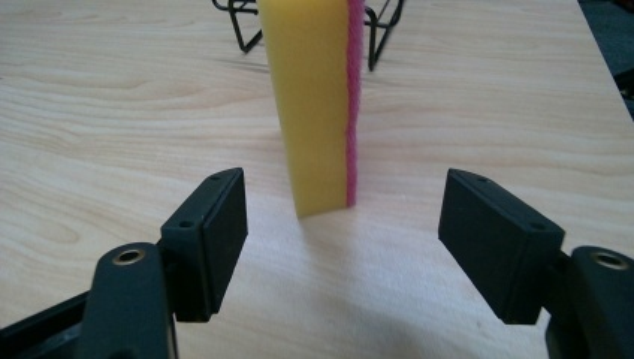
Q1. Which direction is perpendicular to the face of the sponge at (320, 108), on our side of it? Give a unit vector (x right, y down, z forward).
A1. (0.18, 0.75, -0.64)

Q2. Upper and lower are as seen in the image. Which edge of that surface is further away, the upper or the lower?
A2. Lower.

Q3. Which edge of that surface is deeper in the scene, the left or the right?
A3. Right.

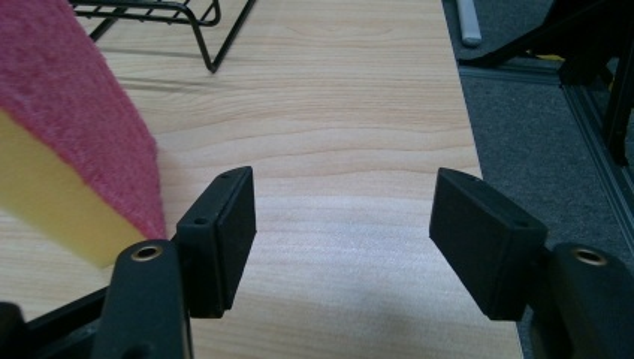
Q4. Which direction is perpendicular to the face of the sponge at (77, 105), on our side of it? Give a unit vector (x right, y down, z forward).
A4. (0.96, -0.25, 0.15)

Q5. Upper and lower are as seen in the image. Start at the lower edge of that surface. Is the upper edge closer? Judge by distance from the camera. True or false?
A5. False.

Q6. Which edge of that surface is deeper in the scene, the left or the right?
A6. Right.

